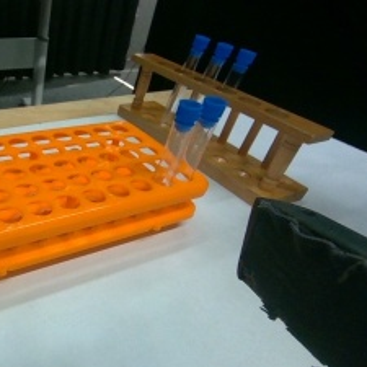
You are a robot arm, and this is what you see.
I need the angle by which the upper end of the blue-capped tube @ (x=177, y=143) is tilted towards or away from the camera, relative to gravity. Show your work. Ends: upper (x=192, y=99); lower (x=163, y=184)
Axis, lower to upper (right, down, forward): [0.26, -0.71, -0.66]
Up: [0.31, -0.81, -0.49]
Result: 11° towards.
